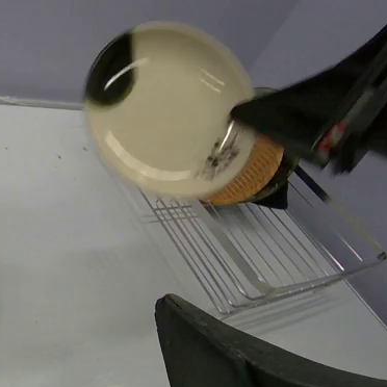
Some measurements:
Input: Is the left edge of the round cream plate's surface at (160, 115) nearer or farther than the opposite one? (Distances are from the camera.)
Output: nearer
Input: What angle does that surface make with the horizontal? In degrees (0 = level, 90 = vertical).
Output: 39°
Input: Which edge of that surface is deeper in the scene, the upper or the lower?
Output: upper
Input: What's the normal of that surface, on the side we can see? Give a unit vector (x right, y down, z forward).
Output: (0.47, -0.15, -0.87)
